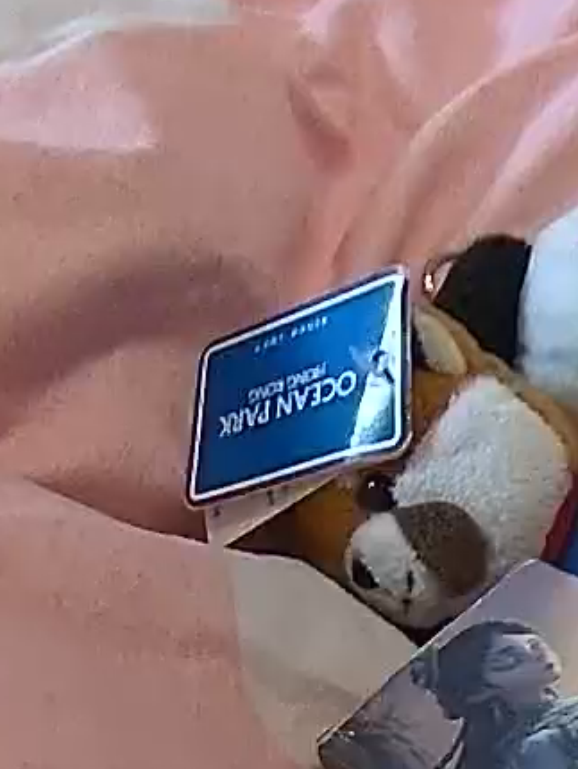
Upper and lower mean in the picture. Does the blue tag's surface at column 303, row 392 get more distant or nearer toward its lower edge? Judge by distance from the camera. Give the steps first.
Normal (right, down, forward): [-0.69, -0.29, -0.66]
Result: nearer
